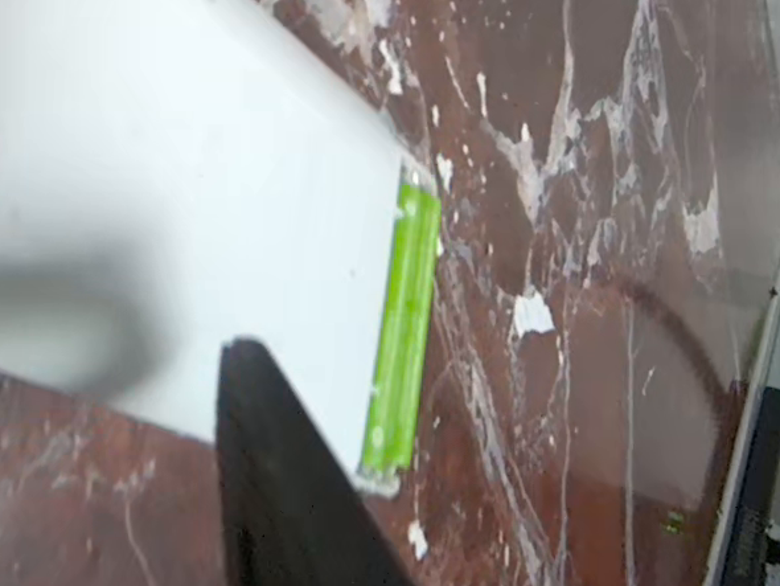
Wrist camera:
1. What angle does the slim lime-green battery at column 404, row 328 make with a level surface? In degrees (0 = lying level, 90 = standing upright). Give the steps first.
Ends: upper column 422, row 187; lower column 385, row 482
Axis, lower to upper (right, down, forward): [0.21, -0.97, 0.14]
Up: [0.89, 0.13, -0.44]
Result: 0 degrees
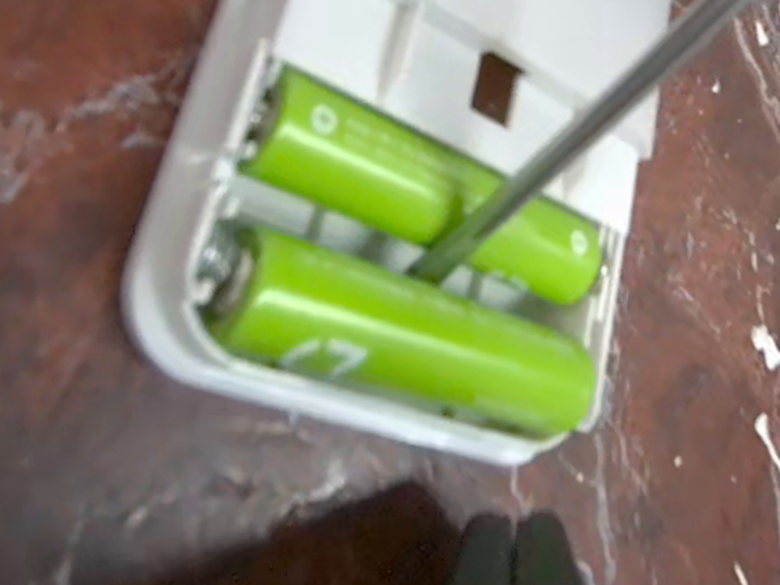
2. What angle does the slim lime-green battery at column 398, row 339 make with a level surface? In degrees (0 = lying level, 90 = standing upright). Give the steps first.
Ends: right column 593, row 404; left column 201, row 273
Axis, left to right (right, down, forward): [0.81, 0.29, 0.51]
Up: [0.57, -0.02, -0.82]
Result: 2 degrees
